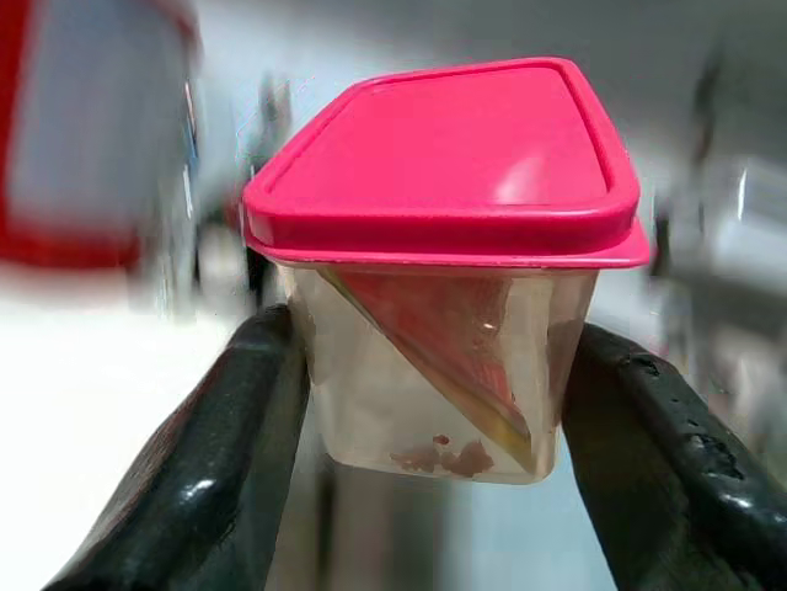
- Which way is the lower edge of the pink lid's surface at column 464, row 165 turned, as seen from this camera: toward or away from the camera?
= toward the camera
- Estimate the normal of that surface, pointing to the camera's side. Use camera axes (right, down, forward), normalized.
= (-0.11, -0.82, -0.56)
